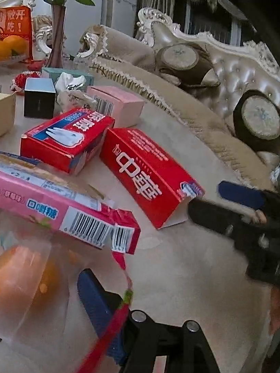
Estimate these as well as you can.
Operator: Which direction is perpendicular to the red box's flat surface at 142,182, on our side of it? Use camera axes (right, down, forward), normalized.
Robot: (-0.62, 0.10, -0.78)
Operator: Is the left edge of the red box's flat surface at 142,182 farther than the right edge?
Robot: Yes
